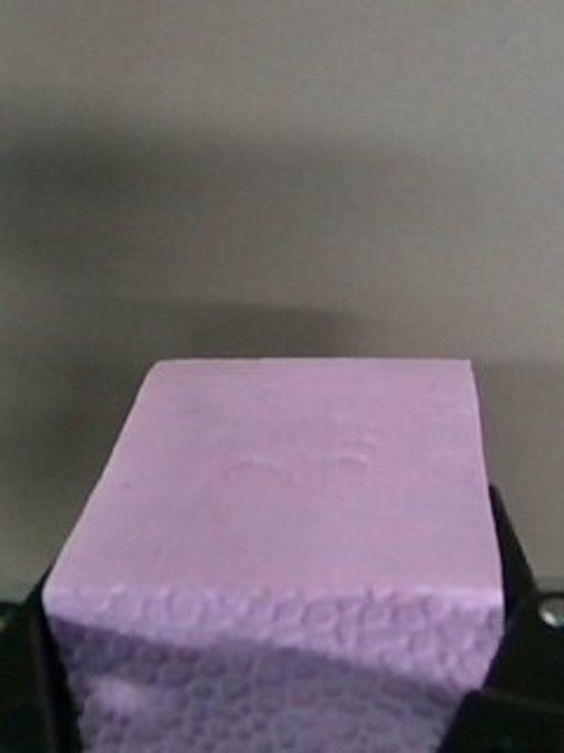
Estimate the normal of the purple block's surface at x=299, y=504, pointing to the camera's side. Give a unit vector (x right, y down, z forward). (-0.06, -0.89, -0.45)
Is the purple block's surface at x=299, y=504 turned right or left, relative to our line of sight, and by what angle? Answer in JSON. {"direction": "left", "degrees": 6}
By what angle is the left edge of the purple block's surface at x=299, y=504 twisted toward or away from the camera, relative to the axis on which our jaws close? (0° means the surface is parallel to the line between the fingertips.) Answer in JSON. {"direction": "away", "degrees": 1}
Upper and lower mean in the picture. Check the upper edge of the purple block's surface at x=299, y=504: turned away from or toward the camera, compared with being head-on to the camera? Away
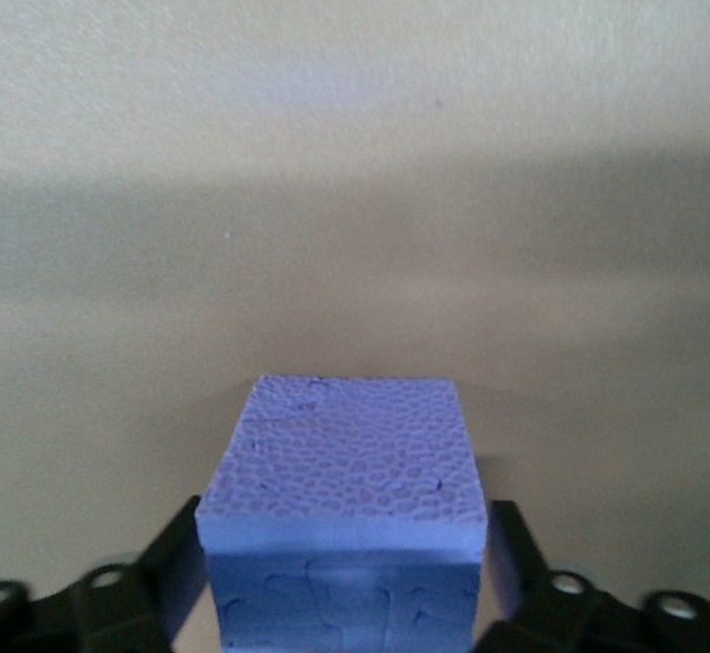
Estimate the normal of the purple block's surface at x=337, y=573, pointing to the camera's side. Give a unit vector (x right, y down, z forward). (-0.05, 0.37, -0.93)
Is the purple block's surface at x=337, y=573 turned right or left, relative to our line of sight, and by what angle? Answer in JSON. {"direction": "left", "degrees": 6}
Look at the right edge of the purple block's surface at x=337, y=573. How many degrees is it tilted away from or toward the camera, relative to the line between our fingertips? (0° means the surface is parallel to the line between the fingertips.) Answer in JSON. {"direction": "none", "degrees": 0}
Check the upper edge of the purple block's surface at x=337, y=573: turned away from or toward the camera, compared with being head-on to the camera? Toward
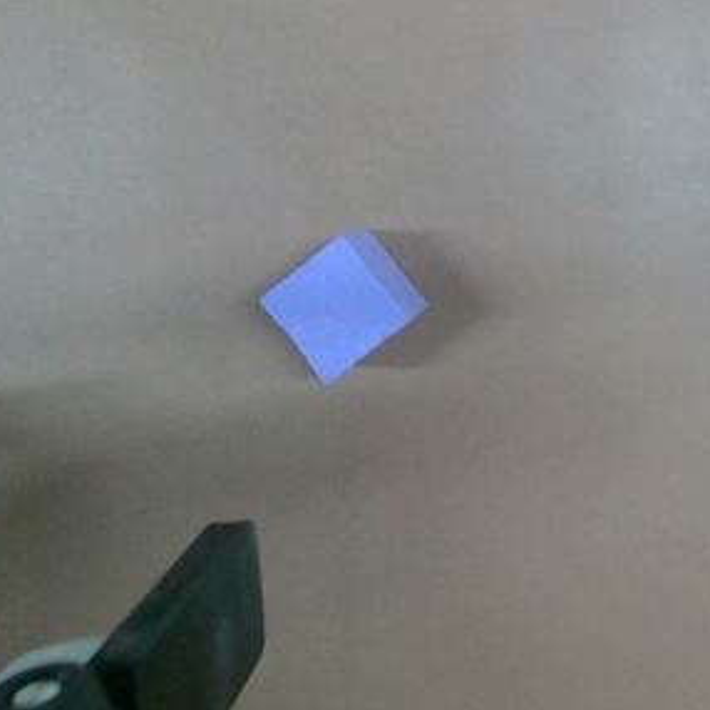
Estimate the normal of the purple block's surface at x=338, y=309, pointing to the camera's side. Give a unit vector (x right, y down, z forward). (-0.20, 0.17, -0.97)
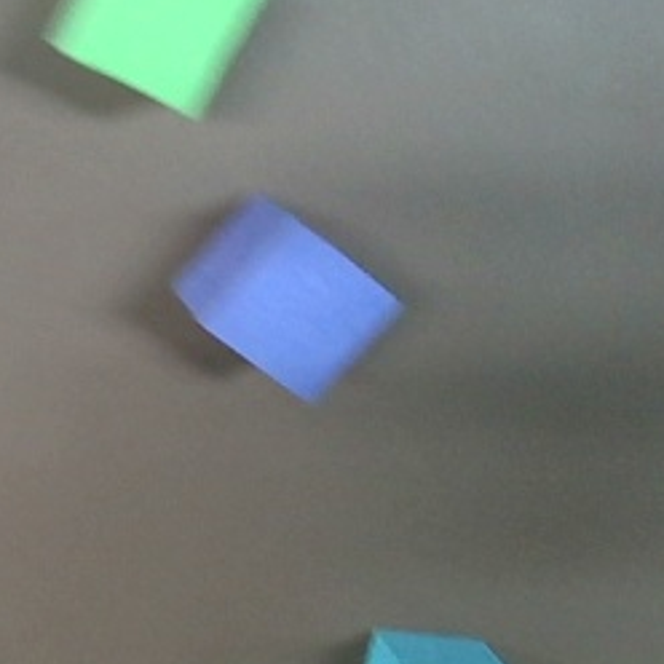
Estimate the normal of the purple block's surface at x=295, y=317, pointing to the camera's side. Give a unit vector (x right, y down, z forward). (0.32, 0.27, -0.91)
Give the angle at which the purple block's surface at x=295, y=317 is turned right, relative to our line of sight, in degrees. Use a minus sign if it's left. 18
